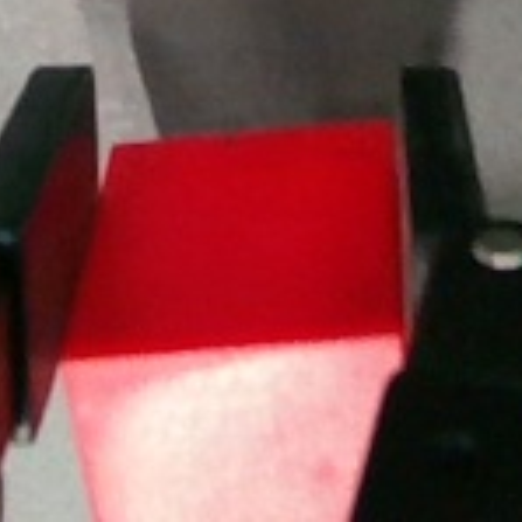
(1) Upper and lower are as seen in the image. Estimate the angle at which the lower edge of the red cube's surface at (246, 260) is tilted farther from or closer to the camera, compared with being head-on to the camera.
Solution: Closer by 44 degrees.
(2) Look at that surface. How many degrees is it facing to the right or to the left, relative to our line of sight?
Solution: Left by 5 degrees.
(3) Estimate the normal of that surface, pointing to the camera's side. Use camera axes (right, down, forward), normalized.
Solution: [-0.05, -0.69, -0.72]
